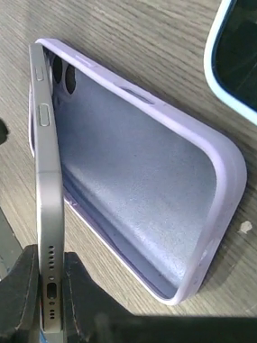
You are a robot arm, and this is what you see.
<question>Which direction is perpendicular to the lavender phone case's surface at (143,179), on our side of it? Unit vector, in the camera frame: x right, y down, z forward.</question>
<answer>x=-0.79, y=0.16, z=-0.60</answer>
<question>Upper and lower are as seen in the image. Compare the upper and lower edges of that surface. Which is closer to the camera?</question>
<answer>the upper edge</answer>
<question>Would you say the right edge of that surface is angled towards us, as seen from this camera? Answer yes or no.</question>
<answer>yes</answer>
